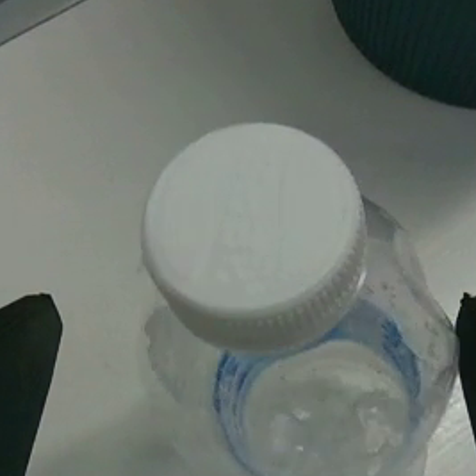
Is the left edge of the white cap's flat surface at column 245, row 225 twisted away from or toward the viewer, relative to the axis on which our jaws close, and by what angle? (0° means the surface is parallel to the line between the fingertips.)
away by 6 degrees
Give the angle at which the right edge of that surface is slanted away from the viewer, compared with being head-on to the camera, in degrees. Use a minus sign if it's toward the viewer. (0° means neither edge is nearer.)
-10
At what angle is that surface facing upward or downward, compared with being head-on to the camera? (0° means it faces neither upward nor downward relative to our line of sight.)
up by 23 degrees
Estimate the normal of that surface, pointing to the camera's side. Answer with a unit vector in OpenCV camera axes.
[-0.17, -0.37, -0.91]
